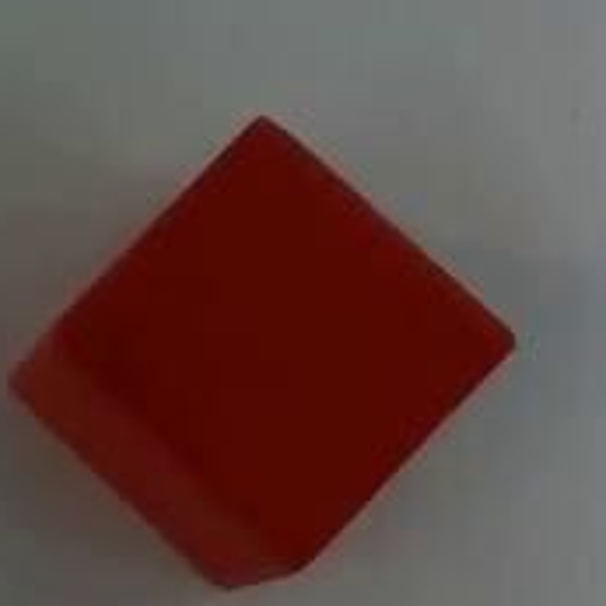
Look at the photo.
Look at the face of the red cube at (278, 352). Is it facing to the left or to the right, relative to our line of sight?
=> right
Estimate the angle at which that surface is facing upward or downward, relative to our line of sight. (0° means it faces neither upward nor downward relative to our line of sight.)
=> up by 11°
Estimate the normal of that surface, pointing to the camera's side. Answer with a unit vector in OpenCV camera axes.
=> (0.23, -0.21, -0.95)
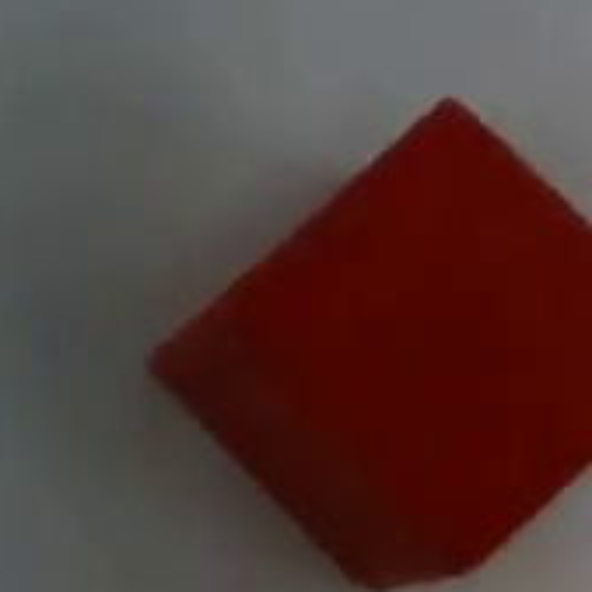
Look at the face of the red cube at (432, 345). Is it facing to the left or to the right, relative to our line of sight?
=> right
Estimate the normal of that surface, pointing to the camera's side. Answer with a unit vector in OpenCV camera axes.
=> (0.21, -0.20, -0.96)
